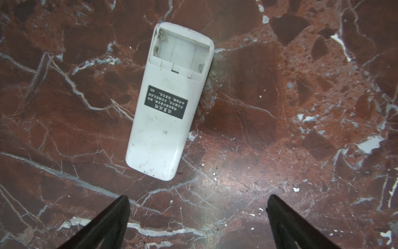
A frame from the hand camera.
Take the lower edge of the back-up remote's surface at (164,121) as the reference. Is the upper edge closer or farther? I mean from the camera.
closer
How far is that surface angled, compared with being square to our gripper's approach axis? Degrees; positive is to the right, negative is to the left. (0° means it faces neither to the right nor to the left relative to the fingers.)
-5
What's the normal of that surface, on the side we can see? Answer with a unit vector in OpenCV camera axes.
(-0.06, 0.21, -0.98)
